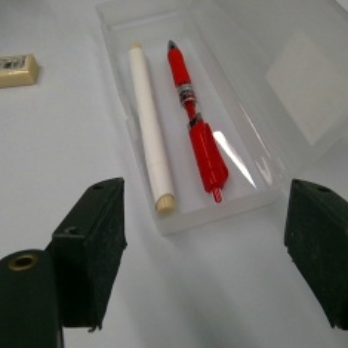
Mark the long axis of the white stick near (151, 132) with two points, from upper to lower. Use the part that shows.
(134, 45) and (166, 214)
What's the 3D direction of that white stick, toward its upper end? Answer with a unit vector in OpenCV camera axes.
x=-0.18, y=-0.82, z=0.54
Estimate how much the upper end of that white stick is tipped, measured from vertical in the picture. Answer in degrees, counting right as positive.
-11
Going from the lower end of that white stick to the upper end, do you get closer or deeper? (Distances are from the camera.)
deeper
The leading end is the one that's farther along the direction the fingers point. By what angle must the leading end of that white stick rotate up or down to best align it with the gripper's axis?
turn it down by 40 deg
